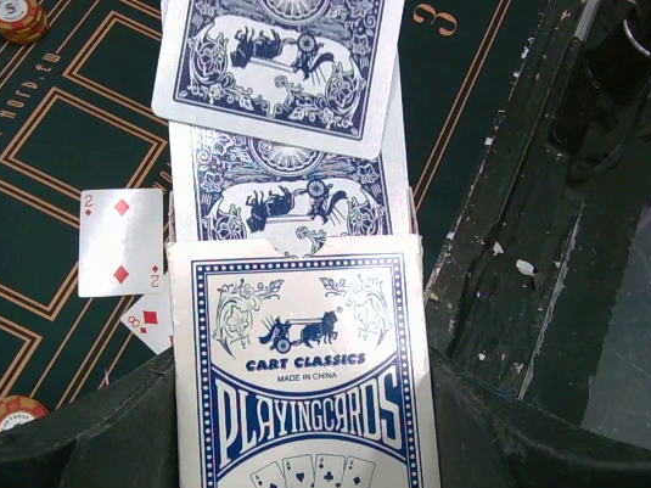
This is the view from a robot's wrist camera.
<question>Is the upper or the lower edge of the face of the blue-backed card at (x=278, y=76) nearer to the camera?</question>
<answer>lower</answer>
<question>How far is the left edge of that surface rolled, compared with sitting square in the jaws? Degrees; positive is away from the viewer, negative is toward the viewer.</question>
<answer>-5</answer>
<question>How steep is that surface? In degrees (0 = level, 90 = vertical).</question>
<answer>8°</answer>
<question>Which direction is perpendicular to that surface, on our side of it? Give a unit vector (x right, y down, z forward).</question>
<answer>x=0.12, y=-0.20, z=-0.97</answer>
